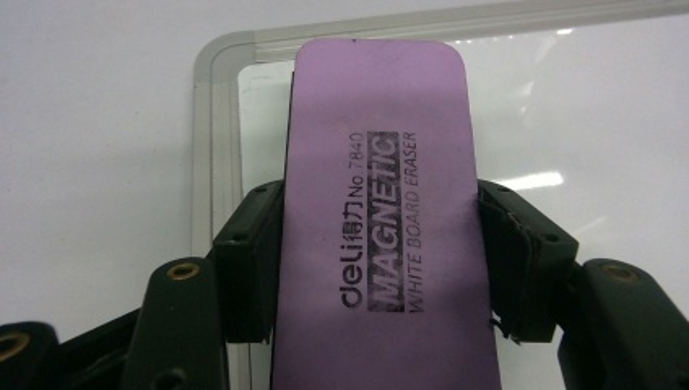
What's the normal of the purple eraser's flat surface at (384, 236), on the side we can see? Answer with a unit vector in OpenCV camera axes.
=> [0.02, -0.31, -0.95]
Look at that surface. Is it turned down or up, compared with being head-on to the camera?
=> up
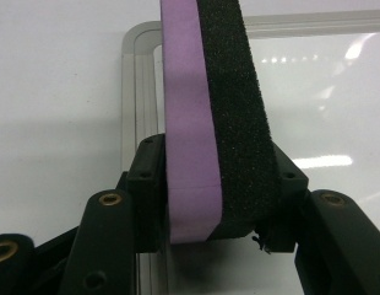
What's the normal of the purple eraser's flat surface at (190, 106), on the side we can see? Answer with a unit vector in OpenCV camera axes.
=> [0.00, -0.44, -0.90]
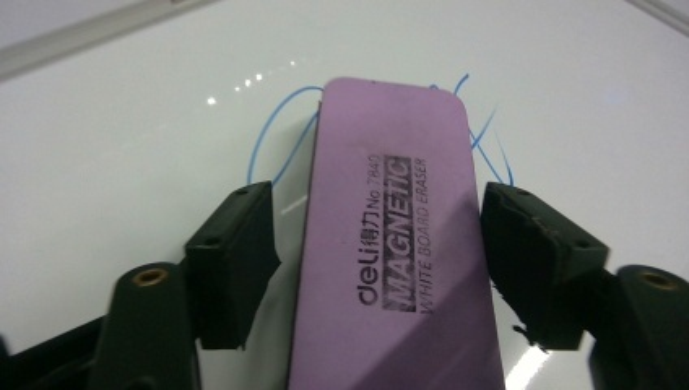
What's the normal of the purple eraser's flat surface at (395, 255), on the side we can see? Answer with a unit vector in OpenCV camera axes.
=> [0.10, -0.47, -0.88]
